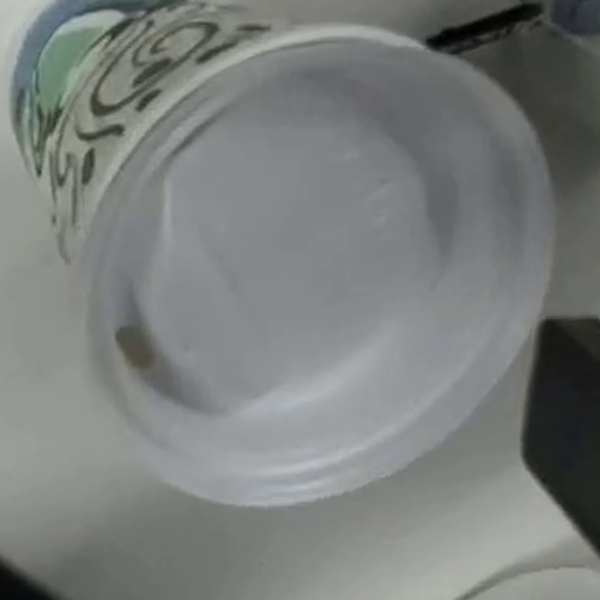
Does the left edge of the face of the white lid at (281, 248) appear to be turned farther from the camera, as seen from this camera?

No

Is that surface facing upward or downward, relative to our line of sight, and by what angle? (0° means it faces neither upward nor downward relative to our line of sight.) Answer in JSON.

{"direction": "down", "degrees": 25}

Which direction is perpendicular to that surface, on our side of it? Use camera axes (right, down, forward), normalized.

[0.42, 0.42, -0.80]

